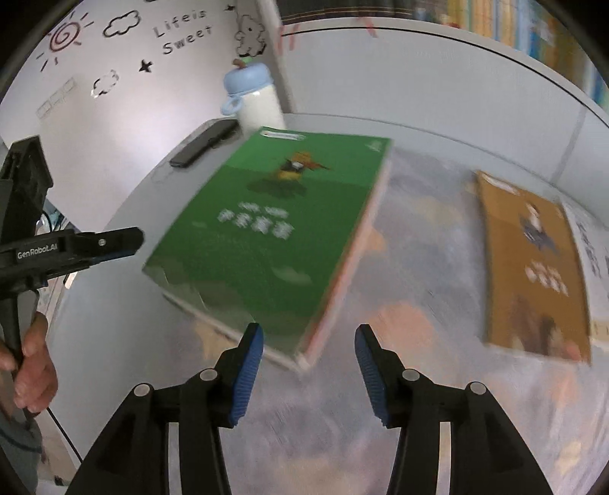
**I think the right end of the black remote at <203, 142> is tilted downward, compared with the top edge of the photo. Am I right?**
No

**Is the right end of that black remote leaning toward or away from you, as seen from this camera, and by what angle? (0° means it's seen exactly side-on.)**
24° away

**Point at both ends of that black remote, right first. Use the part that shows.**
<236, 118> and <172, 168>

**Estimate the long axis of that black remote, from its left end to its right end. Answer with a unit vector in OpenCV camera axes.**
x=0.56, y=-0.73, z=0.39

